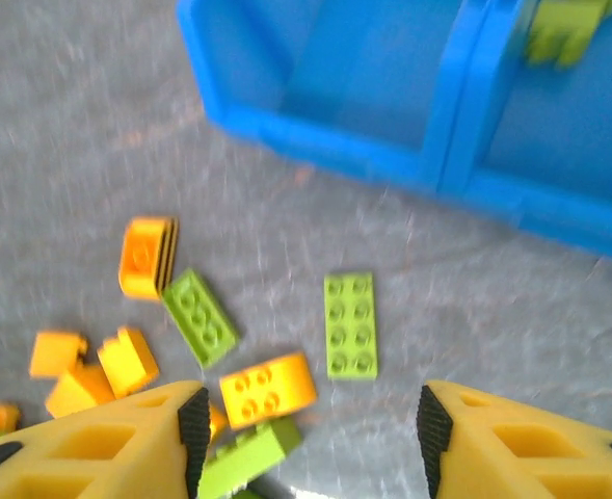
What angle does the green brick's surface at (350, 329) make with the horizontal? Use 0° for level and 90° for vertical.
3°

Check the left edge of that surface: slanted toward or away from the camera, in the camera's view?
away

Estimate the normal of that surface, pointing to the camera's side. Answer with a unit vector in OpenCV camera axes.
x=-0.35, y=-0.20, z=-0.91

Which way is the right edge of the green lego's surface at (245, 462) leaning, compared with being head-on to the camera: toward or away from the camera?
toward

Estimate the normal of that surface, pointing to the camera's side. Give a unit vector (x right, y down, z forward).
x=-0.34, y=-0.20, z=-0.92

